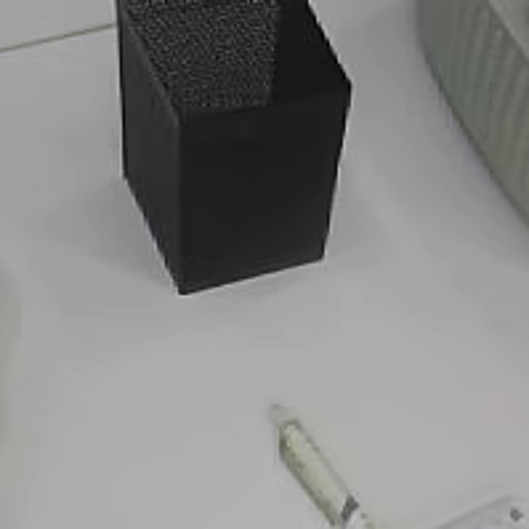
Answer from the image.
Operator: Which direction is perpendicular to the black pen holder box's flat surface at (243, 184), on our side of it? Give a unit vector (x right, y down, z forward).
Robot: x=0.36, y=0.77, z=-0.53
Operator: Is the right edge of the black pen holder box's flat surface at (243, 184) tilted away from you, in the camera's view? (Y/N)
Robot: Y
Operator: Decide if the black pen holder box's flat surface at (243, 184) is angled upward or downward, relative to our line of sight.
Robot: Down
